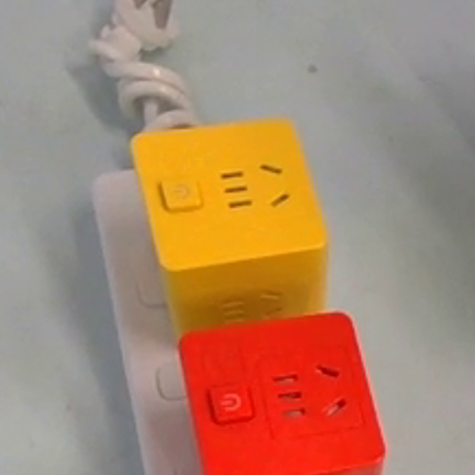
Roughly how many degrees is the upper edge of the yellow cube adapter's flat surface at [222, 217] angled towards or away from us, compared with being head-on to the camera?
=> away from us by 33°
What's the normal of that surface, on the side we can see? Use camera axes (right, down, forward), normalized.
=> x=-0.05, y=-0.53, z=-0.85
